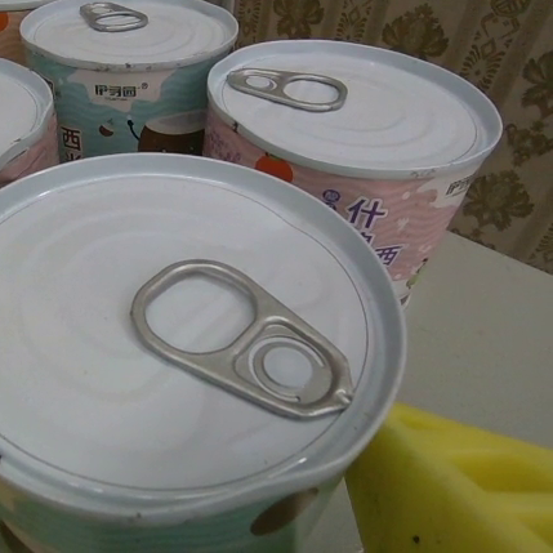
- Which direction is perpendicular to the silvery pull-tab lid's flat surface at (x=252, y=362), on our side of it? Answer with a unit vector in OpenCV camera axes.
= (0.22, -0.75, -0.63)
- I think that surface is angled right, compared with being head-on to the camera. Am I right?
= yes
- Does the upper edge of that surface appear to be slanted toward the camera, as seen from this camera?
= no
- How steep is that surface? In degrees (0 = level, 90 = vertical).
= 4°
